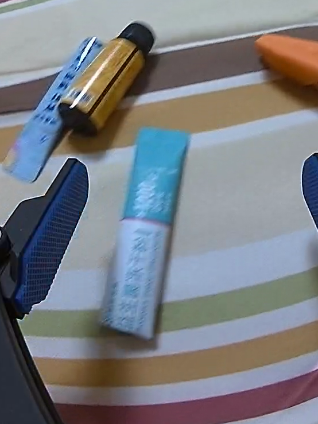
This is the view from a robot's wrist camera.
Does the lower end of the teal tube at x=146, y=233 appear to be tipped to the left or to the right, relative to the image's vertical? Left.
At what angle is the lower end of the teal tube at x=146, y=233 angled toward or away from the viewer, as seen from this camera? Toward by 24 deg.
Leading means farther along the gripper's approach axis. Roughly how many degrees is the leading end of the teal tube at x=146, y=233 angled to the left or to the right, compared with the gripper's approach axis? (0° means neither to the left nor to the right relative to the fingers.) Right by 6 deg.
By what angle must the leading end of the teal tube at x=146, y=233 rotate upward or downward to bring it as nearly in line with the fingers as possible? Turn it down by 26 deg.
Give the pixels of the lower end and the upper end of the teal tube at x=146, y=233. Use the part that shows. x=129, y=337 and x=165, y=127
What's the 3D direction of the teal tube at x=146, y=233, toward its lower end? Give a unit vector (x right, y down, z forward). x=-0.15, y=0.89, z=-0.43
